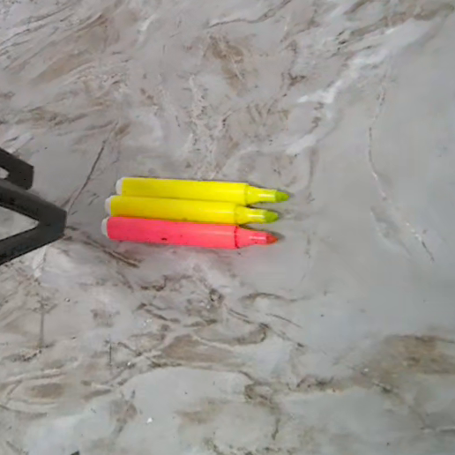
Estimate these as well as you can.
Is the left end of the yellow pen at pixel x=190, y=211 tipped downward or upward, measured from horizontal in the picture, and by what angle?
4 degrees upward

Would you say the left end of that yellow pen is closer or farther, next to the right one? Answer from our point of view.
Farther

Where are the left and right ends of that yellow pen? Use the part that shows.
x=107, y=205 and x=278, y=217

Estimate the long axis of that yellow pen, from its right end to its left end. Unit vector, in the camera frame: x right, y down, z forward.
[-0.96, -0.07, 0.29]

